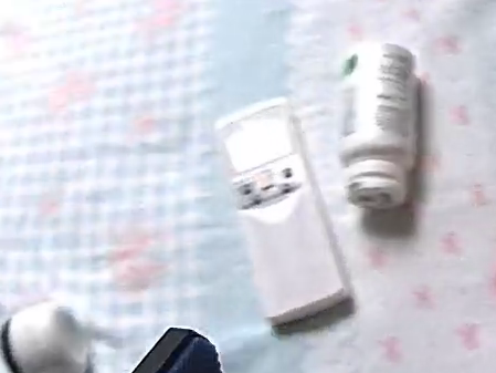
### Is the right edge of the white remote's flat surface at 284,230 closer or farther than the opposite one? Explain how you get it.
Normal (right, down, forward): [-0.34, -0.42, -0.85]
Result: closer

